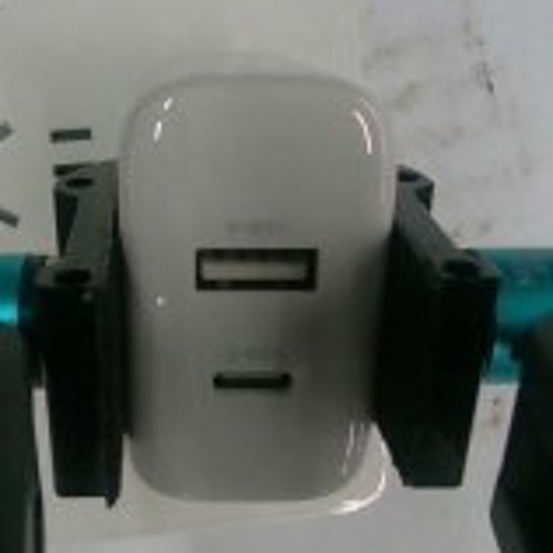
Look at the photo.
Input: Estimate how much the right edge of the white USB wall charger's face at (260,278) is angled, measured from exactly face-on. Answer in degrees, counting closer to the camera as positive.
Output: -6
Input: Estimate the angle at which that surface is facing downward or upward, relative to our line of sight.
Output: 15 deg down
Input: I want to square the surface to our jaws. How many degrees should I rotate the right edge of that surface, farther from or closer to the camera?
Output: 0 deg
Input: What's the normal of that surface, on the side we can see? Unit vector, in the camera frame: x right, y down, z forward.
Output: (0.13, 0.26, -0.96)
